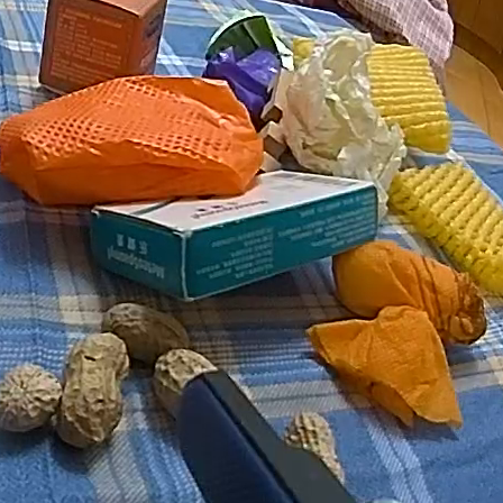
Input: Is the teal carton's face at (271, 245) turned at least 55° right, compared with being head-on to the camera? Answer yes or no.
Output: No.
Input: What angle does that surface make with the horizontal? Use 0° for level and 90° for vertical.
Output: 63°.
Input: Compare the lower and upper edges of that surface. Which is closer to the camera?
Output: Upper.
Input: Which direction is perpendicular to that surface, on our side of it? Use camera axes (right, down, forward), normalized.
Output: [0.69, 0.18, -0.70]
